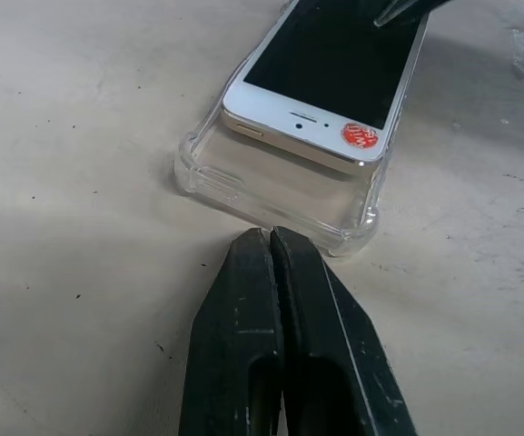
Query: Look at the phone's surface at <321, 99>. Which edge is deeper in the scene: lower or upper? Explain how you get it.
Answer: Normal (right, down, forward): x=0.11, y=-0.51, z=-0.85
Result: The upper edge
